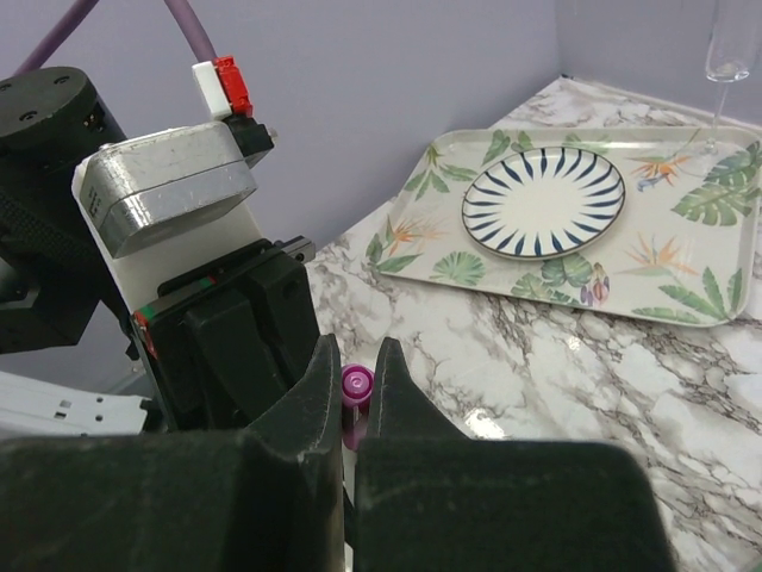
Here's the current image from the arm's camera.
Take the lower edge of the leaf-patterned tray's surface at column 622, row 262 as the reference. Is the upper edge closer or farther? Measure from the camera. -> farther
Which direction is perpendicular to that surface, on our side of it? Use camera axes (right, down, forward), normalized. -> (-0.35, -0.60, -0.72)
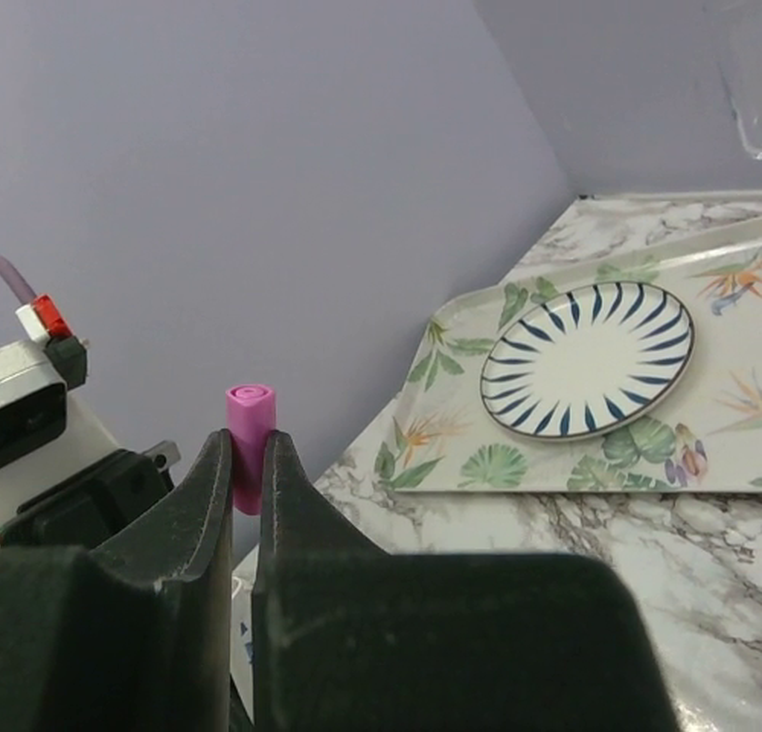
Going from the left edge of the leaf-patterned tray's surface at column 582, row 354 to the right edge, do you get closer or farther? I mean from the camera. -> closer
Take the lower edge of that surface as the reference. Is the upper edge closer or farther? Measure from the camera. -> farther
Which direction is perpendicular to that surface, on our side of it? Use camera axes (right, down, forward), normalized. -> (-0.57, -0.58, -0.58)
